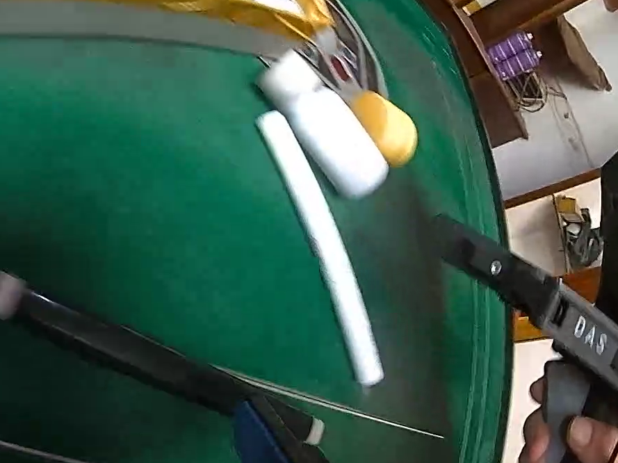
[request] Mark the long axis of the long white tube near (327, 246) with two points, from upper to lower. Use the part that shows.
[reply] (266, 112) and (369, 387)
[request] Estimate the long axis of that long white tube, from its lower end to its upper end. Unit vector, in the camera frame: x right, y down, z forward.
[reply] x=-0.38, y=-0.92, z=-0.08
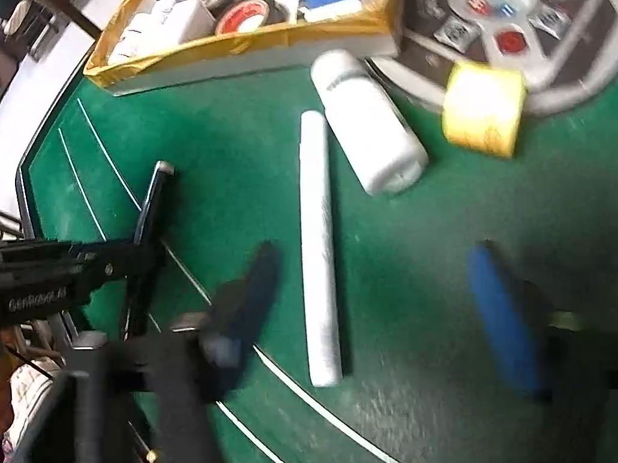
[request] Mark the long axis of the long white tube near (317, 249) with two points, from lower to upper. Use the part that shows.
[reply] (329, 387) and (311, 111)
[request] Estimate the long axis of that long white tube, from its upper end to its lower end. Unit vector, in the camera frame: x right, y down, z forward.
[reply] x=0.04, y=0.96, z=-0.26
